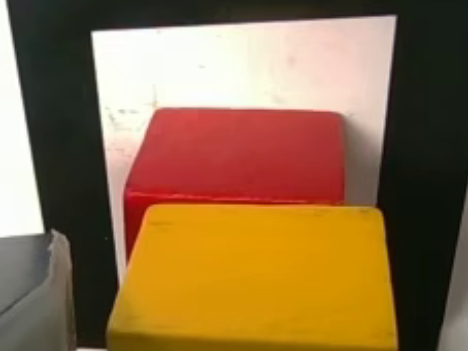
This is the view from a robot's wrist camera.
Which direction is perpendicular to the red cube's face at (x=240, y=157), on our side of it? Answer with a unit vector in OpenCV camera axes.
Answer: [0.02, -0.89, -0.46]
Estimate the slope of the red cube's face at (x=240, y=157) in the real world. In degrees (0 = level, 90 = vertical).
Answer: 90°
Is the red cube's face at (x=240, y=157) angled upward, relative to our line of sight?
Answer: yes
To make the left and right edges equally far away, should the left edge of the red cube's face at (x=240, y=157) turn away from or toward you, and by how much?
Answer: turn it away from me by 3°
